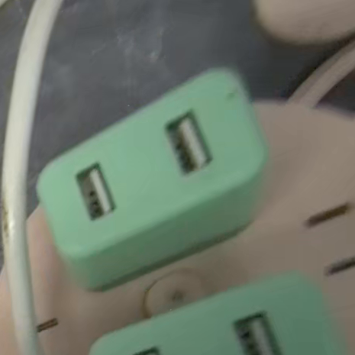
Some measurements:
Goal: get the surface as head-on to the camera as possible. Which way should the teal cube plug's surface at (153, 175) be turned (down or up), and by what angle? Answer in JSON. {"turn": "down", "degrees": 24}
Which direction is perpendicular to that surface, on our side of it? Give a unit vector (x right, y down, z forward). (0.02, -0.40, -0.92)
